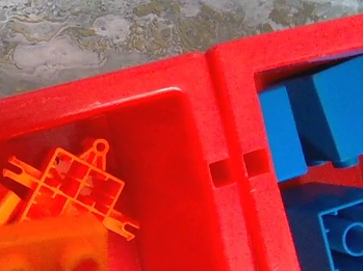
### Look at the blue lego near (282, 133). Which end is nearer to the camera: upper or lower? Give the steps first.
Ends: upper (270, 88); lower (294, 179)
Axis, lower to upper (right, down, forward): (-0.26, -0.96, -0.12)
Result: Upper

